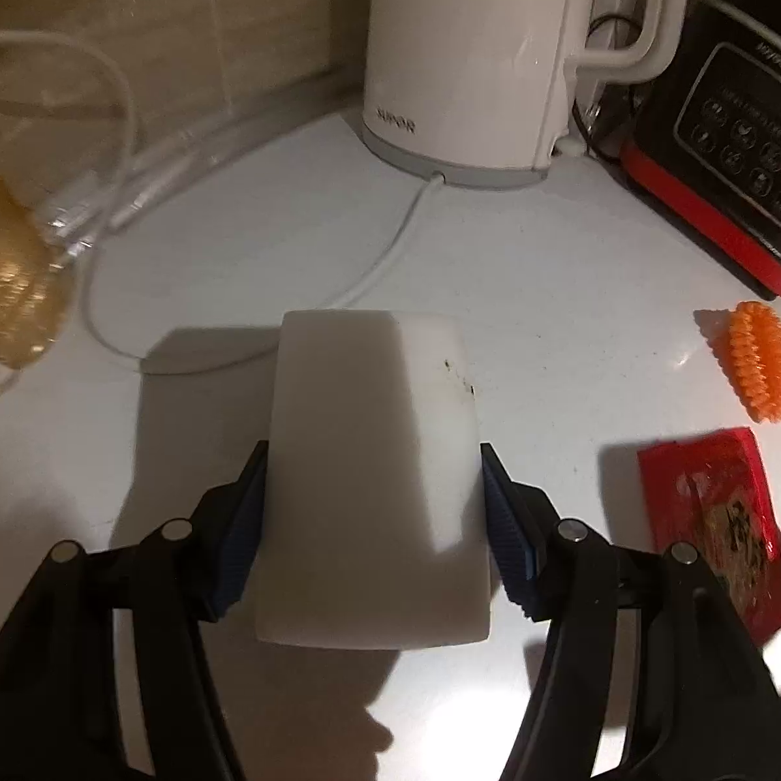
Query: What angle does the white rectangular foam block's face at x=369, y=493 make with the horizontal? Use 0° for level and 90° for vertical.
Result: 3 deg
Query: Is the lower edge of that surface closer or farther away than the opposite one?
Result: closer
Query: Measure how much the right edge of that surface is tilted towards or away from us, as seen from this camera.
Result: away by 2 deg
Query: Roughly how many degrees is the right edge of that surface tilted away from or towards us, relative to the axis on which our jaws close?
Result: away by 1 deg
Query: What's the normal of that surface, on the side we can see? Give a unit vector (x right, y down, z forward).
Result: (0.08, -0.41, -0.91)
